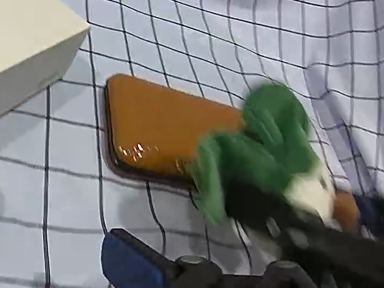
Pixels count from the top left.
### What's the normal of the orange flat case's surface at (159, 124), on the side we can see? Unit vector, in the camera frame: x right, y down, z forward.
(0.54, -0.55, -0.64)

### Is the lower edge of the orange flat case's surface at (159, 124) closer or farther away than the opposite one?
closer

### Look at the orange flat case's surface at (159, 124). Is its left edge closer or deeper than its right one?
closer

